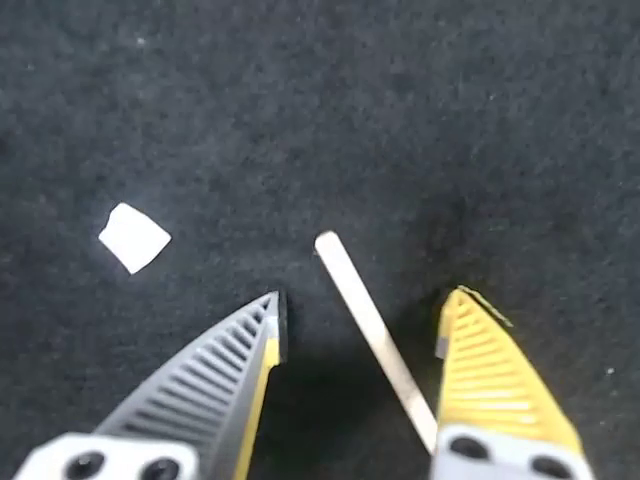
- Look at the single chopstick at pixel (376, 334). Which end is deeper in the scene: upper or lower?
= lower
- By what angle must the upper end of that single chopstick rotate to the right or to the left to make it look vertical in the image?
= turn it 28 deg right
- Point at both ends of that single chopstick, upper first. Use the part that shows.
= (321, 233) and (439, 450)
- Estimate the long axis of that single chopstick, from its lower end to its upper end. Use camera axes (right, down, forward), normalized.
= (-0.46, -0.84, -0.28)
